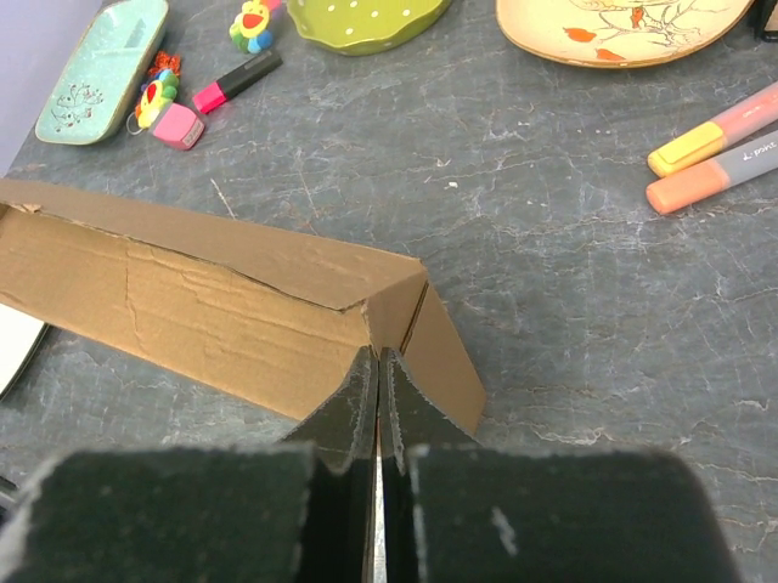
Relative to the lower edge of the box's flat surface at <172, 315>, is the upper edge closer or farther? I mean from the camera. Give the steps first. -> Normal (right, down, forward): (-0.29, -0.38, -0.88)
Result: farther
